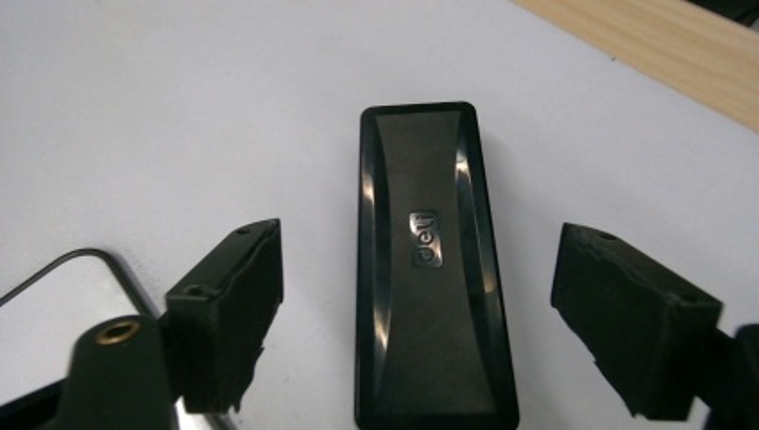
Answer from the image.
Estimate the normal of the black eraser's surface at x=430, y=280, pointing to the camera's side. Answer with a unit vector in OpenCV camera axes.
x=-0.08, y=-0.43, z=-0.90
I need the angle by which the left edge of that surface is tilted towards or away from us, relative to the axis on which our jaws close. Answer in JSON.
{"direction": "away", "degrees": 5}
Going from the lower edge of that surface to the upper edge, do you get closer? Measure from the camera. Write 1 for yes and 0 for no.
0
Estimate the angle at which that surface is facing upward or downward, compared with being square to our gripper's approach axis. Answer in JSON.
{"direction": "up", "degrees": 43}
